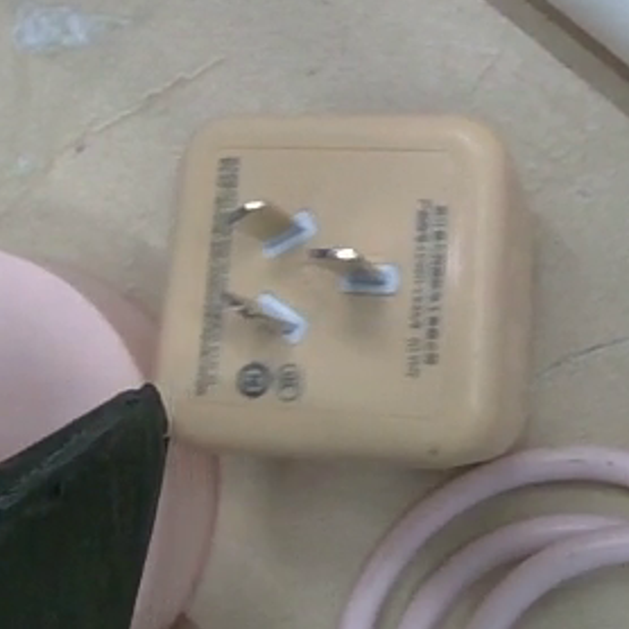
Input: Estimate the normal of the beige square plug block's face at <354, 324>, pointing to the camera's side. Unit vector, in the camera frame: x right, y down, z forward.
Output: (-0.23, -0.13, -0.96)
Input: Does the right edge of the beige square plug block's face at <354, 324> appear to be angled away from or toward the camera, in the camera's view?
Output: toward
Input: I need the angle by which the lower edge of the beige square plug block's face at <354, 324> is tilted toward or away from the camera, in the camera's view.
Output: 7° toward
